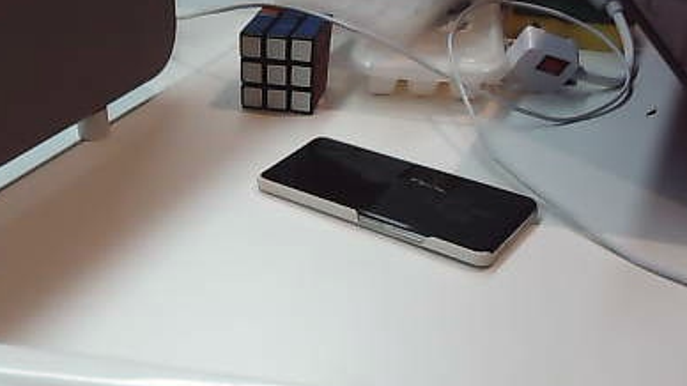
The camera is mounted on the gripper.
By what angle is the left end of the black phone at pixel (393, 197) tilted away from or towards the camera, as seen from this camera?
away from the camera by 20°
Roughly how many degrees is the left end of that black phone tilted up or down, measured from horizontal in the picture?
up by 18°
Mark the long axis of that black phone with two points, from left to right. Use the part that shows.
(265, 156) and (527, 239)
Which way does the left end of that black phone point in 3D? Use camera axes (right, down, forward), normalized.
(-0.87, -0.29, 0.39)
